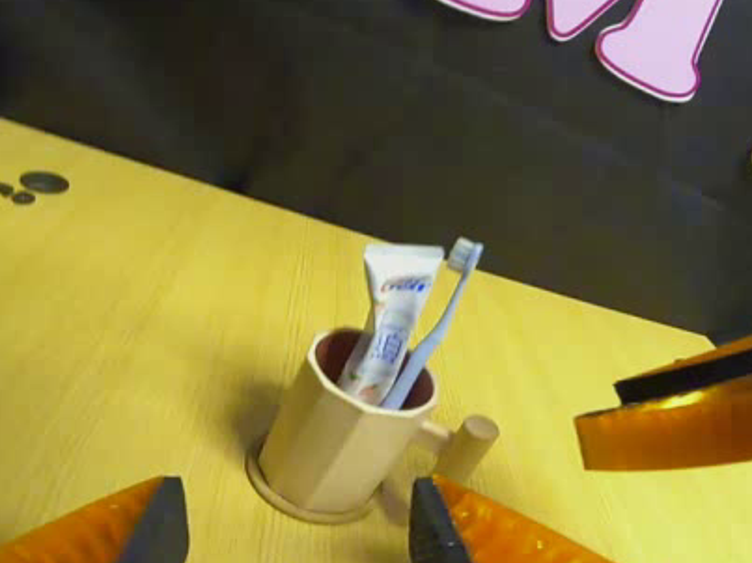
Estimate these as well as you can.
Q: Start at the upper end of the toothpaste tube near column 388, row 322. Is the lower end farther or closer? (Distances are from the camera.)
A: farther
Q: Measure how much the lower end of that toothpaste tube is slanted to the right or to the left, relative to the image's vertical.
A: to the left by 14 degrees
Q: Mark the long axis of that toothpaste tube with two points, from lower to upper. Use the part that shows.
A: column 367, row 403 and column 408, row 241
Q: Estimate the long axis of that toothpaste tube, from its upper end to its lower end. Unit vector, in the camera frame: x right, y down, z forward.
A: (-0.19, 0.92, 0.34)
